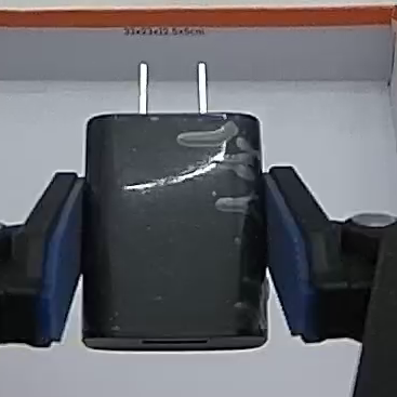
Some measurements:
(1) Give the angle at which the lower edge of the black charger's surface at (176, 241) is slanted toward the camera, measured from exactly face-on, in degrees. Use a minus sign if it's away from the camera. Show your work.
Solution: Normal (right, down, forward): [0.02, -0.30, -0.95]
Result: 14
